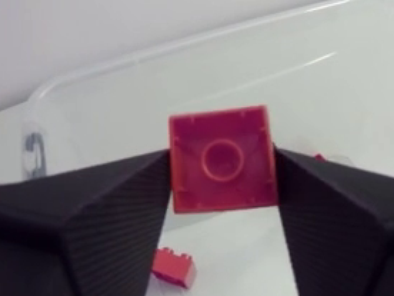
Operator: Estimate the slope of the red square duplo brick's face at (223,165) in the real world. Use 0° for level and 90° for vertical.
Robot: 38°
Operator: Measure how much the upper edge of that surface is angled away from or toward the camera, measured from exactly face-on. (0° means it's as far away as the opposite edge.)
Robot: toward the camera by 3°
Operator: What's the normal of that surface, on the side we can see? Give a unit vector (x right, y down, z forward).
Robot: (-0.07, 0.01, -1.00)
